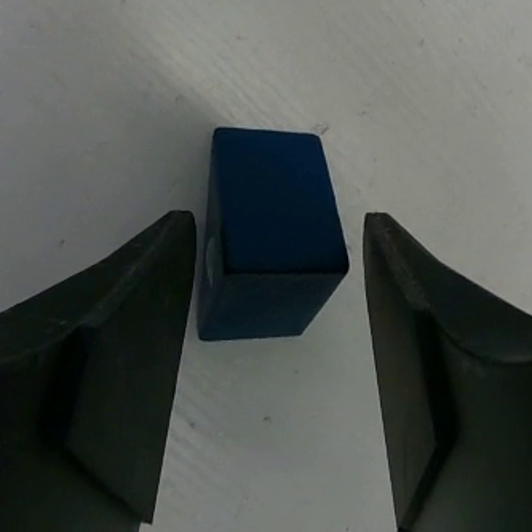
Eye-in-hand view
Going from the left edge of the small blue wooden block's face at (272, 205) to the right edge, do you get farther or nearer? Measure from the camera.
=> Farther.
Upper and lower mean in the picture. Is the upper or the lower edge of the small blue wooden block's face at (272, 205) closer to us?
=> Lower.
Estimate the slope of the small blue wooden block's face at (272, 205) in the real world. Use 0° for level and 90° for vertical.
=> 41 deg.
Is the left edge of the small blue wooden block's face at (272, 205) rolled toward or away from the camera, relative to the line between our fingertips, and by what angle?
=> 15 deg toward.
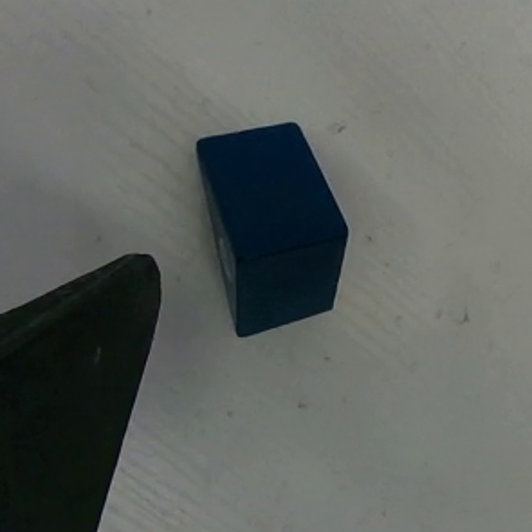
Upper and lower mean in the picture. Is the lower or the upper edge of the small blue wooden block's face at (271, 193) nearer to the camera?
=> Lower.
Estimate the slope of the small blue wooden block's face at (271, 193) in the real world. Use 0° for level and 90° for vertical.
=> 41 deg.
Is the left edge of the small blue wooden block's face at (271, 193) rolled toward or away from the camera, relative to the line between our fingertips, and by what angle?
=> 8 deg toward.
